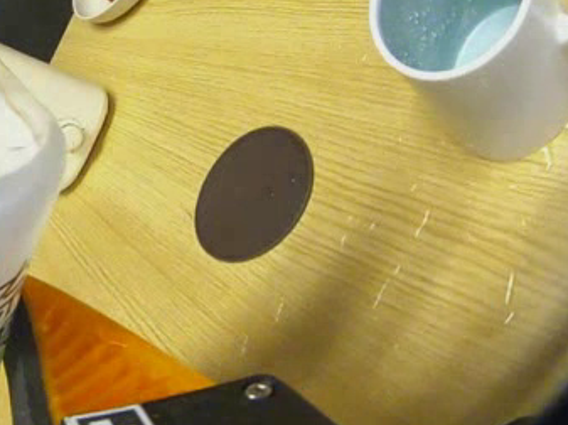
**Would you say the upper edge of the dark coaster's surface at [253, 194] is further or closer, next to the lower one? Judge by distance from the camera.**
Further

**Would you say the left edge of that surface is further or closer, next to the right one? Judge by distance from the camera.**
Further

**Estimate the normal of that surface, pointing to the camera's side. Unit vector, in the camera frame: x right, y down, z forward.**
x=-0.49, y=-0.25, z=-0.83

